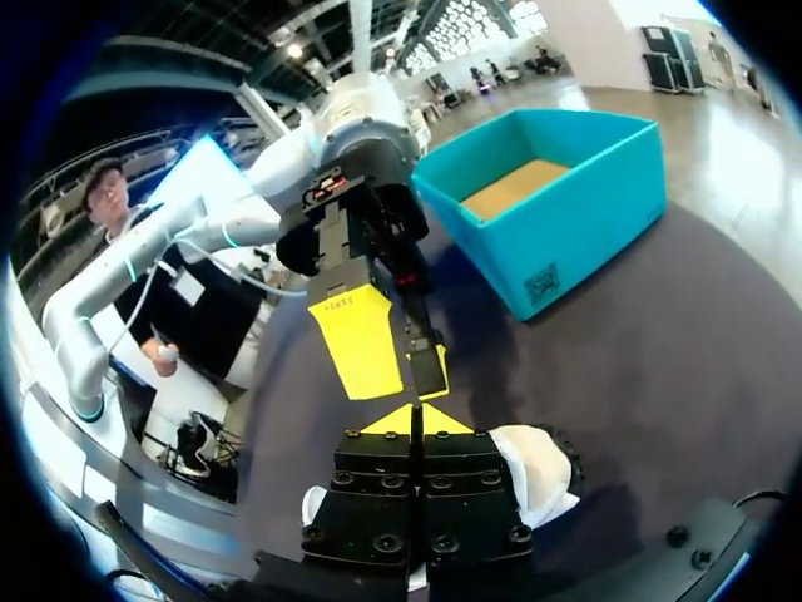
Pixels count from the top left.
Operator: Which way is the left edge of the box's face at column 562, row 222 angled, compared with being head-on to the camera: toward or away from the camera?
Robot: toward the camera
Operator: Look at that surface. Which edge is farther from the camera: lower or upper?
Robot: the lower edge
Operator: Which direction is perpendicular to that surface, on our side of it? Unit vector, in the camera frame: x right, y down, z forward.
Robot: [0.18, 0.58, -0.79]
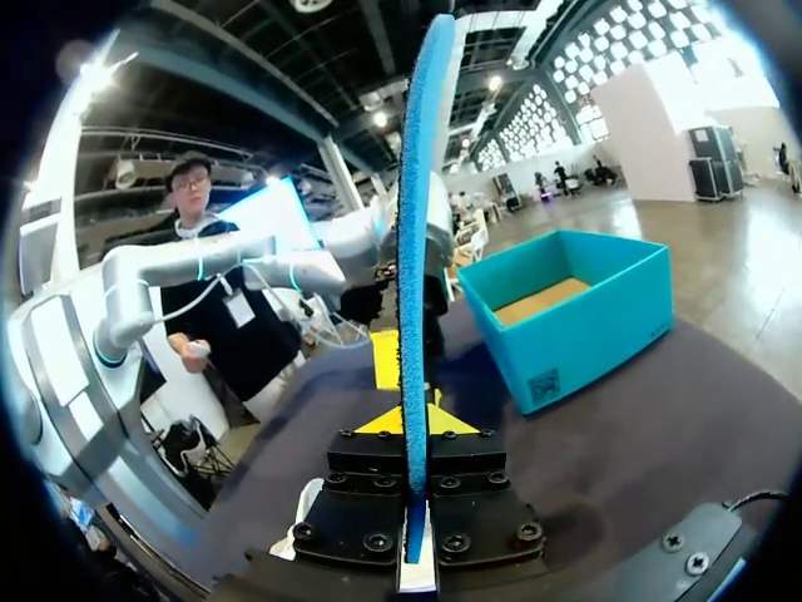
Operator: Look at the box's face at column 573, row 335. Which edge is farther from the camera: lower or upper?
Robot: the lower edge
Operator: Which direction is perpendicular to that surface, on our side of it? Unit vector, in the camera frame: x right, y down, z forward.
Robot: [-0.05, 0.29, -0.96]
